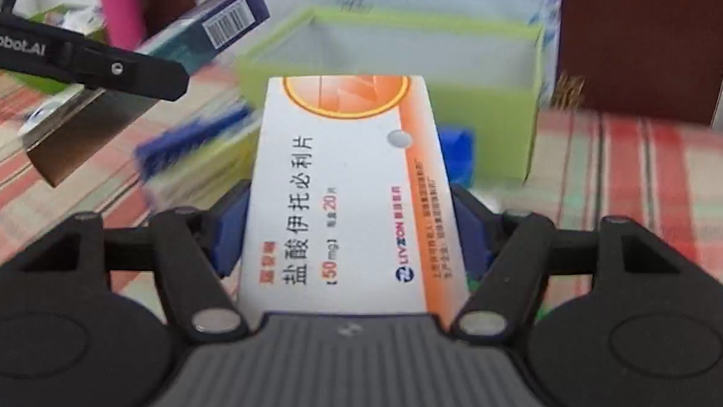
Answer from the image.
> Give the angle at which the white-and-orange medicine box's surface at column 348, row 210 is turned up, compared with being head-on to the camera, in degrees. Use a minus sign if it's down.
34
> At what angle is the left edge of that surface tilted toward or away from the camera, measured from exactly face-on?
0 degrees.
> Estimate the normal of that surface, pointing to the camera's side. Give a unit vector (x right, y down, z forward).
[0.02, -0.57, -0.82]
